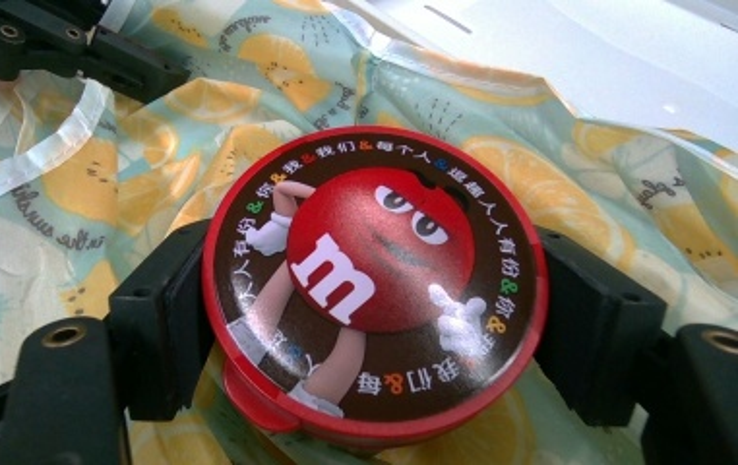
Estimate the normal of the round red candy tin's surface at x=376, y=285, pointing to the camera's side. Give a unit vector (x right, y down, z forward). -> [0.09, -0.47, -0.88]
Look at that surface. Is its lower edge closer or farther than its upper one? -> closer
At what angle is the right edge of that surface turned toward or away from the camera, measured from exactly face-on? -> away from the camera by 6°
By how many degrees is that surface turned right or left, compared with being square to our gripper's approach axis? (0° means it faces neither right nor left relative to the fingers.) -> left by 1°
